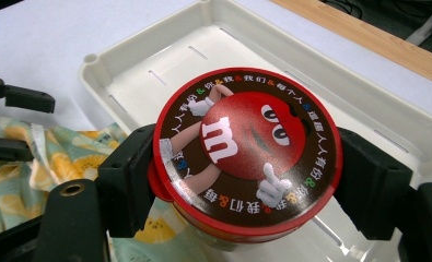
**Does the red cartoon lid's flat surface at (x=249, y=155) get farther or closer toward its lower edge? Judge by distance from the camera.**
Closer.

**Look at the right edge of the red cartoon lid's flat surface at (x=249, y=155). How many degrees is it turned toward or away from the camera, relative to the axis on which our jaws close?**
Away from the camera by 1 degree.

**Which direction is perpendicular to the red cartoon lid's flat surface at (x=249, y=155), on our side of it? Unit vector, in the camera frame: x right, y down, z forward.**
x=0.01, y=-0.49, z=-0.87

